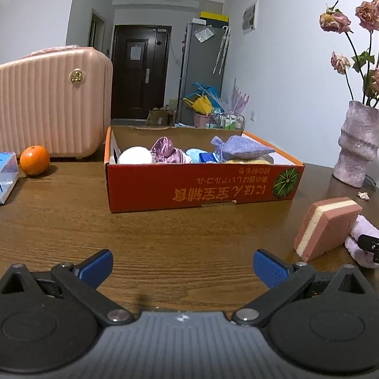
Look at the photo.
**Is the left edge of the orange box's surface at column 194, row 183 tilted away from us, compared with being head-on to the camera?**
nope

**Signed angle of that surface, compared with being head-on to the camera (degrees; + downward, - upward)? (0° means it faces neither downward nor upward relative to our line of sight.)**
31

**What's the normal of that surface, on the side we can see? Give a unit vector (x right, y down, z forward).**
x=0.30, y=0.51, z=-0.80

